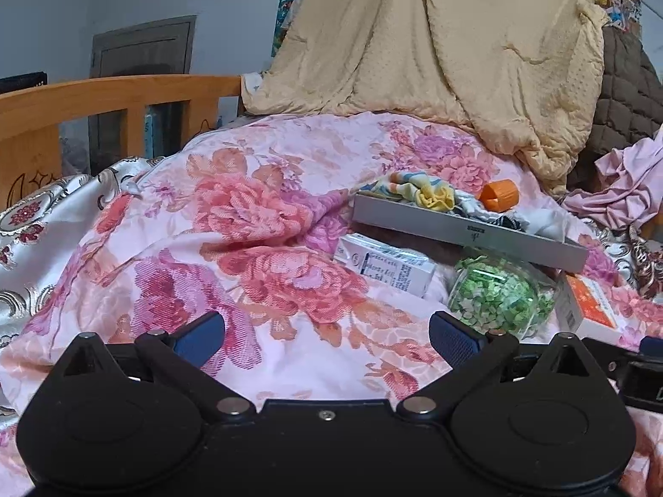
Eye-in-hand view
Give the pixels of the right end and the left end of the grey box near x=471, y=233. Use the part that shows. x=586, y=263 and x=352, y=206
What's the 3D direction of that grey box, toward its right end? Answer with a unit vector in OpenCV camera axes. [0.94, 0.23, -0.26]
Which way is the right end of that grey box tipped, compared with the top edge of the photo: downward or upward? down
